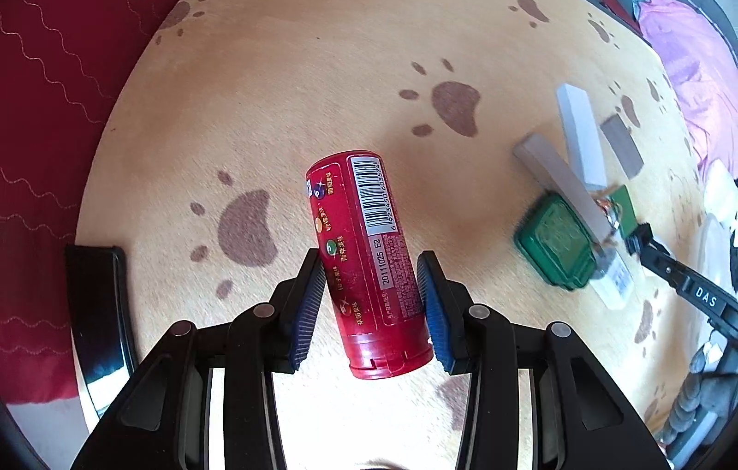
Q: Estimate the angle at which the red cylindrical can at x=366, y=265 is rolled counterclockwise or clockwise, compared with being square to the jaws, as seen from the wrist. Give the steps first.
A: Ends: upper x=343, y=152; lower x=392, y=376
Axis, lower to upper (right, down, forward): (-0.21, -0.97, 0.12)
Fingers: (-0.01, -0.43, 0.90)
Result: CCW by 15°.
